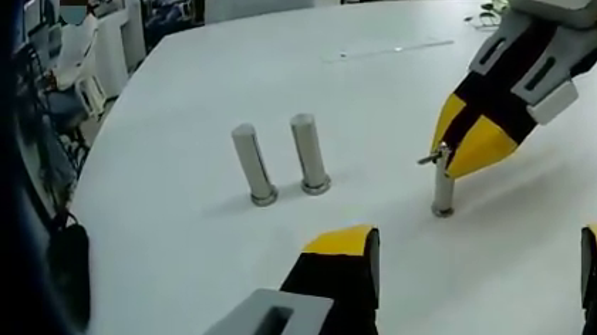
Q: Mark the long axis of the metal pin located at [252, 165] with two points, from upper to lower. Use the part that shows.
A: [240, 124] and [267, 205]
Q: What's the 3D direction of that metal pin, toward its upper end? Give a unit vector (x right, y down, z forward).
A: x=-0.20, y=-0.78, z=-0.59
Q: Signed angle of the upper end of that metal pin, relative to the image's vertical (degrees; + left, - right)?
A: 19
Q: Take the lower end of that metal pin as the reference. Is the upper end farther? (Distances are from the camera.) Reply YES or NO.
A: NO
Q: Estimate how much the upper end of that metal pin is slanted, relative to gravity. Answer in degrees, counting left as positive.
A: 0
